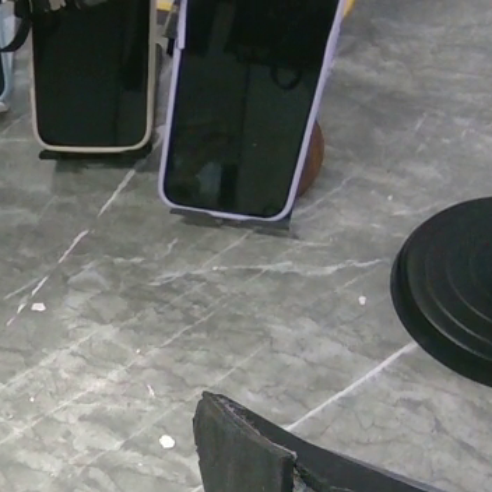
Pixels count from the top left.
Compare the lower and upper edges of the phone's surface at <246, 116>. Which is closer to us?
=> Upper.
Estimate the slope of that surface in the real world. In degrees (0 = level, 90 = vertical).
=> 65 degrees.
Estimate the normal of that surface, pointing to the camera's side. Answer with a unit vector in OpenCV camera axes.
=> [-0.02, 0.44, -0.90]
